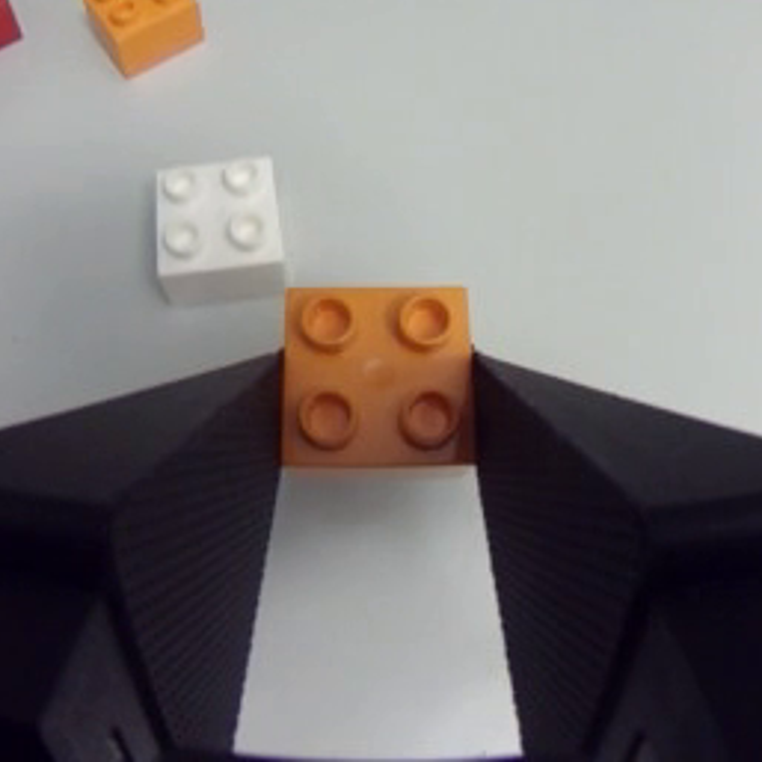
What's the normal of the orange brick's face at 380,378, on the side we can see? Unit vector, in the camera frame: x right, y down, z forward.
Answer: (0.03, -0.17, -0.98)
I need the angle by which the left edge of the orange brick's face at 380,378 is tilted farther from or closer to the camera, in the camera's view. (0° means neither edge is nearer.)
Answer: 2° closer to the camera.
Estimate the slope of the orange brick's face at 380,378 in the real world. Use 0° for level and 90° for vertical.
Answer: 8°.
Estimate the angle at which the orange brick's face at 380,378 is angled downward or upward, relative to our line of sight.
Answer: 10° upward.
